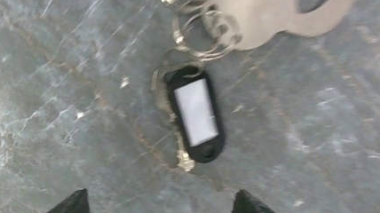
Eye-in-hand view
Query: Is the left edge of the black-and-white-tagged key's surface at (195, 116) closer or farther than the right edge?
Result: Closer.
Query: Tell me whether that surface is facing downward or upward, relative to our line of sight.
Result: Downward.
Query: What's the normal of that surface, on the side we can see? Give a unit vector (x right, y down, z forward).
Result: x=0.33, y=0.25, z=-0.91
